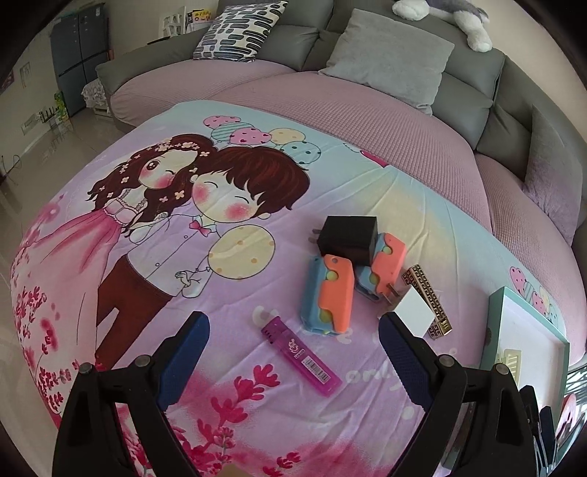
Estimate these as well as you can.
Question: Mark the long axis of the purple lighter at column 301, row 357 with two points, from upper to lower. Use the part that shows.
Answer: column 268, row 321 and column 335, row 391

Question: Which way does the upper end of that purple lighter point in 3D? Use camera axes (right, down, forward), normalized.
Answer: x=-0.68, y=-0.65, z=0.35

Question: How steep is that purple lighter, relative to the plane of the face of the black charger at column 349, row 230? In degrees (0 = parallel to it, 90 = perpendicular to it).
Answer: 26°

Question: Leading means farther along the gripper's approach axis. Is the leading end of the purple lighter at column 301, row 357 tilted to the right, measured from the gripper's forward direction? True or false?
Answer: False

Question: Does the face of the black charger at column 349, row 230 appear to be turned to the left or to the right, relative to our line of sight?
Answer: Left

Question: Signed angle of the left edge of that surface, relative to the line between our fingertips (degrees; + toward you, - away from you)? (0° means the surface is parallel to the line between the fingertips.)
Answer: -21

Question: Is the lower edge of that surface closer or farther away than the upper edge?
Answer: Closer

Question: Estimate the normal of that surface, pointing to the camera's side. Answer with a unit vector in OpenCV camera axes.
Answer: x=-0.34, y=-0.67, z=-0.66

